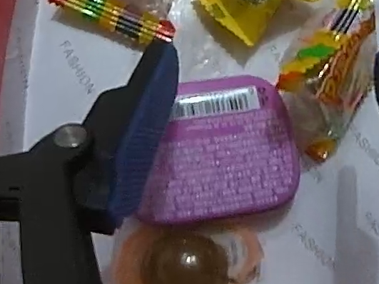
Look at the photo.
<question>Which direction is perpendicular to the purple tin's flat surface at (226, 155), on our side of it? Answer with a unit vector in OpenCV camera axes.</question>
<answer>x=0.03, y=-0.10, z=-0.99</answer>
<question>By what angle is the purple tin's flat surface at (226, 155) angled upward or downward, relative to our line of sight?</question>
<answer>4 degrees up</answer>
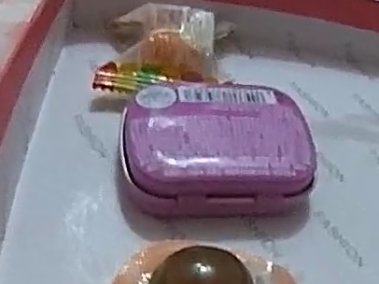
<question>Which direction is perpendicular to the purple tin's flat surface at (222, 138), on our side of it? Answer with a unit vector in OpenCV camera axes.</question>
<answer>x=0.11, y=-0.71, z=-0.70</answer>
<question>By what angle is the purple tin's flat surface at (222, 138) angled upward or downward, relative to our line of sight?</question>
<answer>46 degrees up</answer>
